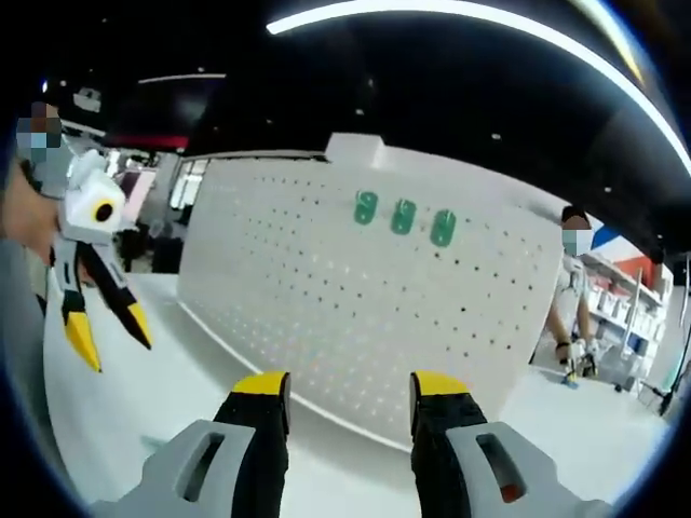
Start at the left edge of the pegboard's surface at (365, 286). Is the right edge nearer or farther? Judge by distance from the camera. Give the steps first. Normal (right, down, forward): (-0.38, -0.08, -0.92)
Result: Nearer.
